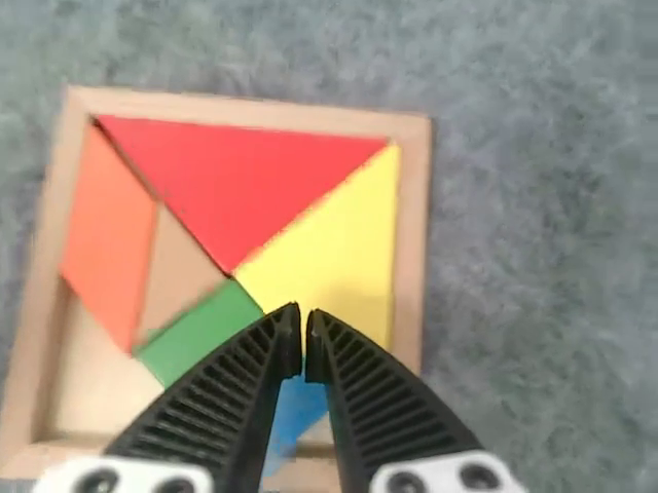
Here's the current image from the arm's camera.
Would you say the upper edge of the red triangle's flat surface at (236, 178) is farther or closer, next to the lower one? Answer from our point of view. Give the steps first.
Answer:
Normal (right, down, forward): (0.05, -0.18, -0.98)
Result: Farther
